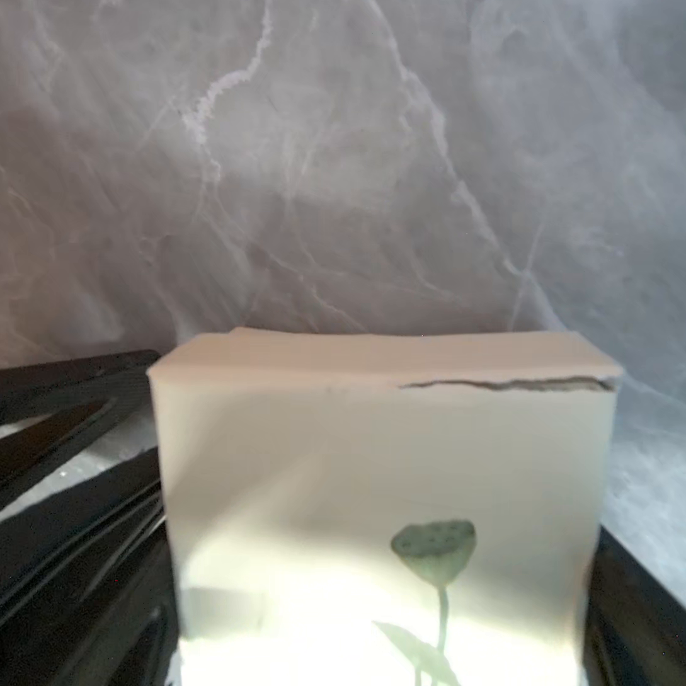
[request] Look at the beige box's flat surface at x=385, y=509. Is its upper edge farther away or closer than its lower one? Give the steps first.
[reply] Normal (right, down, forward): (-0.12, 0.25, -0.96)
Result: closer
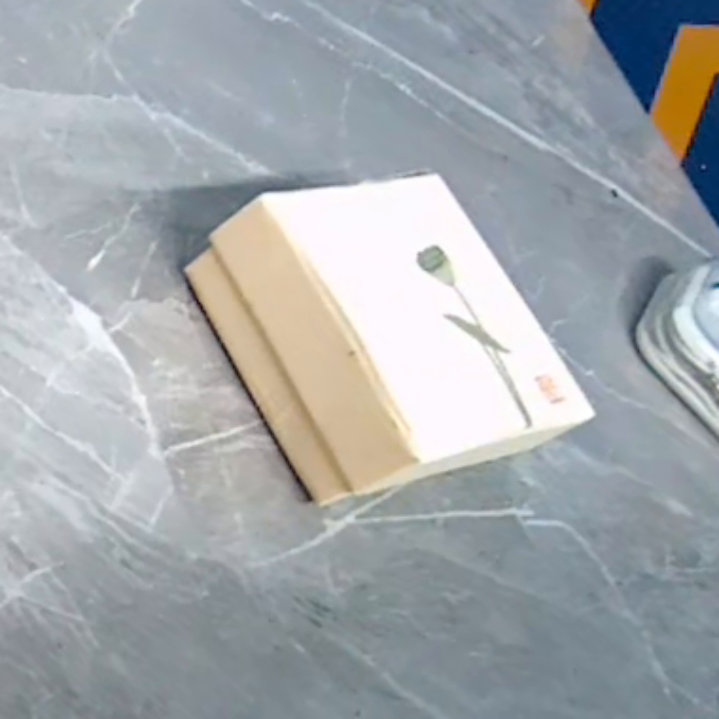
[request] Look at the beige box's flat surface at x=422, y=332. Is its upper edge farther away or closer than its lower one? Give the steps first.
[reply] Normal (right, down, forward): (0.72, -0.50, -0.49)
Result: farther away
